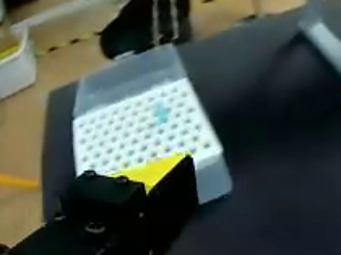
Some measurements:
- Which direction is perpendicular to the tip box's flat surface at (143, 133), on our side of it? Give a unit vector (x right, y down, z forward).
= [-0.26, -0.65, -0.72]
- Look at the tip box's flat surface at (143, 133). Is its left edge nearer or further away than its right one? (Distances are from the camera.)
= further away
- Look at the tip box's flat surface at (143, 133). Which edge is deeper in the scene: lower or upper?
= the upper edge
